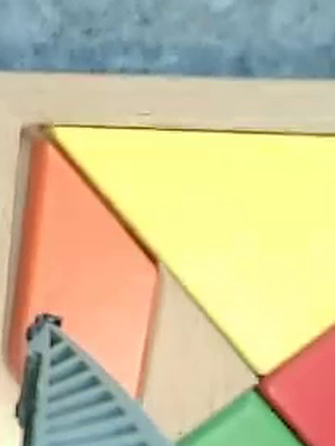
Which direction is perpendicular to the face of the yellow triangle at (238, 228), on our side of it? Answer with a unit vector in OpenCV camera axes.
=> x=0.43, y=0.21, z=-0.88
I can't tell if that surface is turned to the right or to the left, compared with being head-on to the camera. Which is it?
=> right
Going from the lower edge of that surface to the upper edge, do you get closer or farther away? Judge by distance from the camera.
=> closer
